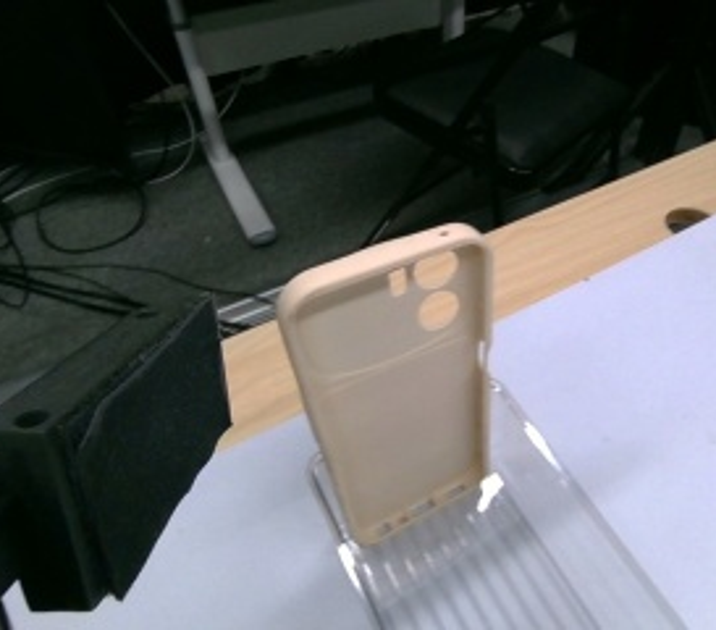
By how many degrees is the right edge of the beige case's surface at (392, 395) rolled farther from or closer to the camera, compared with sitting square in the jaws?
Farther from the camera by 29°
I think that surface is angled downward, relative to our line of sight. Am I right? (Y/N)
Y
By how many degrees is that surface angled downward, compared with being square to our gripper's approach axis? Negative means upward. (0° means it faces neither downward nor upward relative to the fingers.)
22
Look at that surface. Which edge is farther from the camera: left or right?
The right edge
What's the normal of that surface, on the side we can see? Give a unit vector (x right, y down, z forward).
x=0.36, y=0.56, z=-0.75
